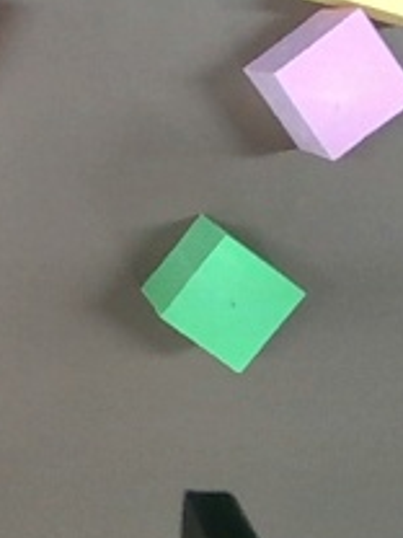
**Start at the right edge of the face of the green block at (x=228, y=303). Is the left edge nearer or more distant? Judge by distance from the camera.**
Nearer.

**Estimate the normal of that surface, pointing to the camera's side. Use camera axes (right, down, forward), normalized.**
[0.22, 0.24, -0.95]

